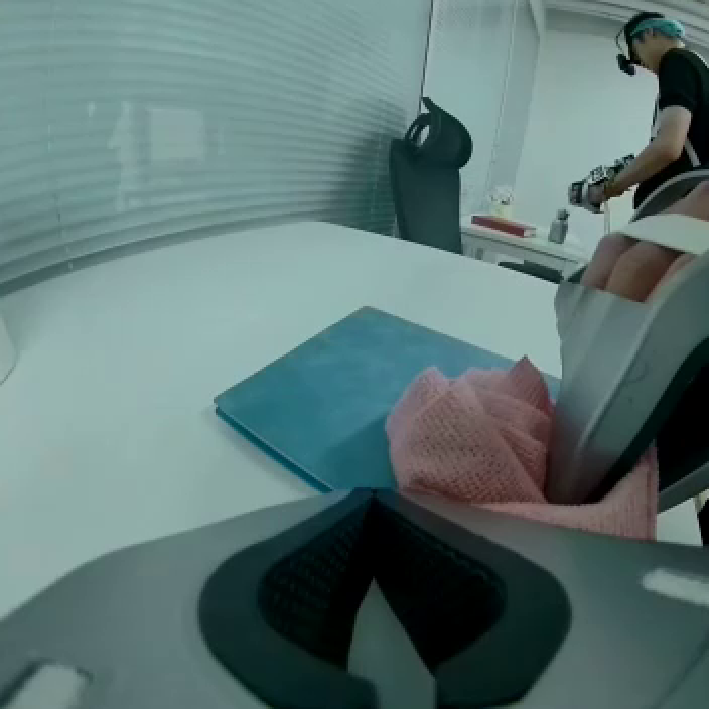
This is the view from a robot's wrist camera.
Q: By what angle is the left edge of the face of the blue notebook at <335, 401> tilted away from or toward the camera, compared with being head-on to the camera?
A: 4° toward
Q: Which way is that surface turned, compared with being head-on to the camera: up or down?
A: Up
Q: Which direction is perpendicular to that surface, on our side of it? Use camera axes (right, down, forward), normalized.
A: (0.09, -0.81, -0.58)
